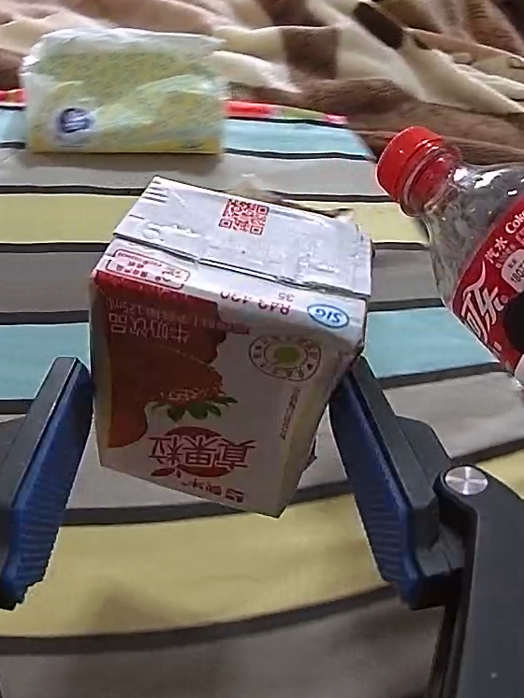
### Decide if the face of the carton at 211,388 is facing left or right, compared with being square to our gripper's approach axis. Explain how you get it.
Normal (right, down, forward): [-0.10, 0.64, -0.76]
Fingers: [-0.09, -0.47, 0.88]
Result: Left

